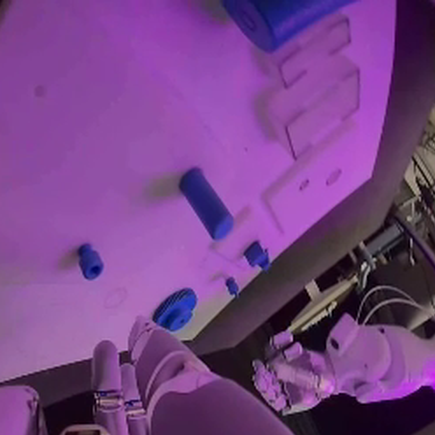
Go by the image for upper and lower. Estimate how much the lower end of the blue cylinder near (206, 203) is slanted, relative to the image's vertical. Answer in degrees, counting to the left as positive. -35
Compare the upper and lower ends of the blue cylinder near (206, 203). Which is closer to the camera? The lower end.
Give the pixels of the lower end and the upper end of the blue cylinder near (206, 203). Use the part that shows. (226, 234) and (185, 174)
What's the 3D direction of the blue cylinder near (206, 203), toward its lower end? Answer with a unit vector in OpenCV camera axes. [0.55, 0.68, -0.48]
